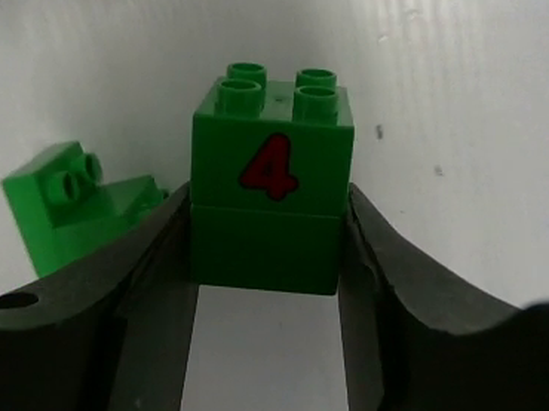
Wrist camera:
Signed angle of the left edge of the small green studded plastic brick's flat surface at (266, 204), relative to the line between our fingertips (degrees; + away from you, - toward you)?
1
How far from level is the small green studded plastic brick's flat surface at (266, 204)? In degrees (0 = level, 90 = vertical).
2°
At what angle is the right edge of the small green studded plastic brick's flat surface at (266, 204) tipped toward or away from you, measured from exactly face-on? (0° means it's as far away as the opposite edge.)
Toward me by 4°
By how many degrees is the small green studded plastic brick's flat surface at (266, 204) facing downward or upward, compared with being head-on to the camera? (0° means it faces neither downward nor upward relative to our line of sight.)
Downward by 24°
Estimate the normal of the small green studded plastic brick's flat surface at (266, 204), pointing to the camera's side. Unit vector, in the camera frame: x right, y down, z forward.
[-0.05, 0.41, -0.91]
